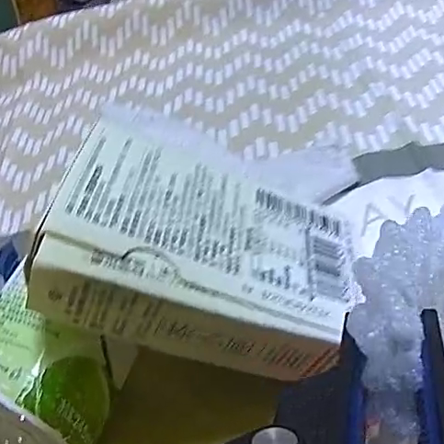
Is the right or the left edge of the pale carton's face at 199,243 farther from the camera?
right
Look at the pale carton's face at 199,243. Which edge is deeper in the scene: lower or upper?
upper
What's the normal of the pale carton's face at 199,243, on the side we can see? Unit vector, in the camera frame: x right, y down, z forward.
(0.36, -0.70, -0.62)
